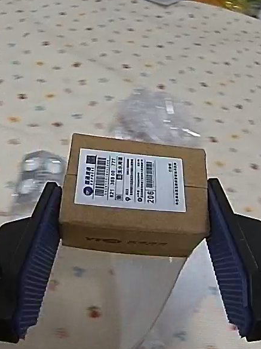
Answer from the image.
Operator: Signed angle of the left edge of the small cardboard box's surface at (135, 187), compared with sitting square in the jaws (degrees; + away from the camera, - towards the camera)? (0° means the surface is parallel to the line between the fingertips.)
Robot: -8
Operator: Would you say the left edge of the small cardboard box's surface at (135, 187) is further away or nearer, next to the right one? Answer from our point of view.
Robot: nearer
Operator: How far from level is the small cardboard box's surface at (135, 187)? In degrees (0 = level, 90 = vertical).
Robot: 14 deg
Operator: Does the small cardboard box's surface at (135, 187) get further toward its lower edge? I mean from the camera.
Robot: no
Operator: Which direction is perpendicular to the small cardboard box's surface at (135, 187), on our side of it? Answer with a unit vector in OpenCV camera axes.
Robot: (0.15, -0.44, -0.89)
